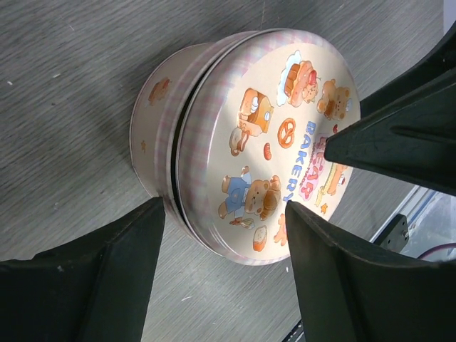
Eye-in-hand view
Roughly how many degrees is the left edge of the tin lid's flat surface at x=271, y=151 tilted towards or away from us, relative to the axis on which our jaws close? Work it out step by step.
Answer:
Normal (right, down, forward): [0.57, 0.23, -0.79]
Line between the fingertips: [1.00, 0.01, 0.01]
Result: 35° towards
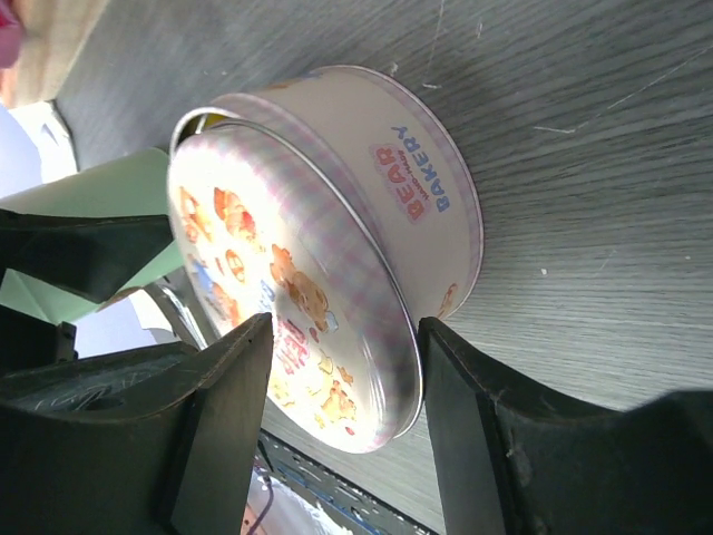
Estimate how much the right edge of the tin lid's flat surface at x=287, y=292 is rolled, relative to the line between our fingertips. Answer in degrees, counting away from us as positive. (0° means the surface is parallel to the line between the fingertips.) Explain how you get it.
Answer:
Normal (right, down, forward): [-0.67, 0.43, -0.60]
Line between the fingertips: [1.00, 0.00, 0.01]
Result: -43
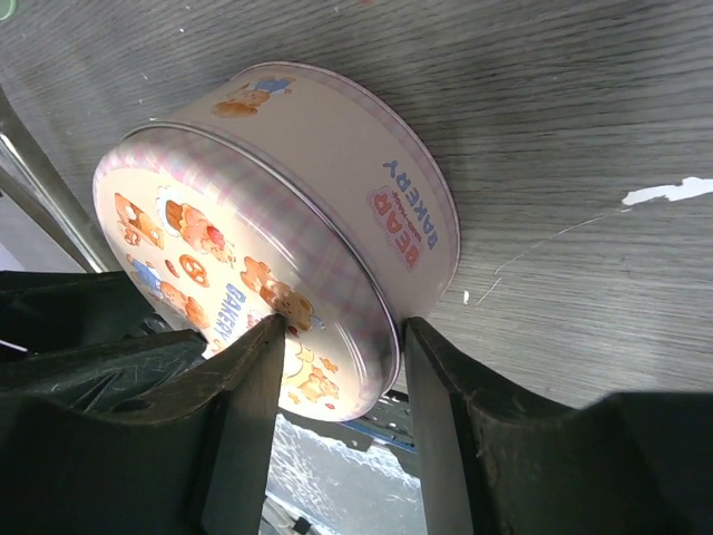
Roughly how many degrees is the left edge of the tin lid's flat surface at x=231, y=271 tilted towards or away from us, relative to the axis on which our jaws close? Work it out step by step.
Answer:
Normal (right, down, forward): [-0.50, 0.61, -0.61]
Line between the fingertips: [1.00, 0.00, 0.01]
Result: 31° away
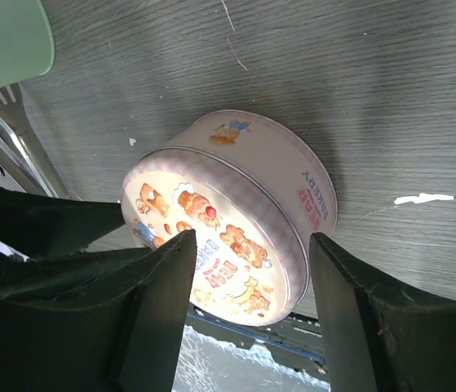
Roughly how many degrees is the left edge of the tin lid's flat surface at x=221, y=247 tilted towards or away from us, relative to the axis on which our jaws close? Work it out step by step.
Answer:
Normal (right, down, forward): [-0.53, 0.55, -0.65]
Line between the fingertips: [1.00, 0.00, -0.09]
Result: 28° away
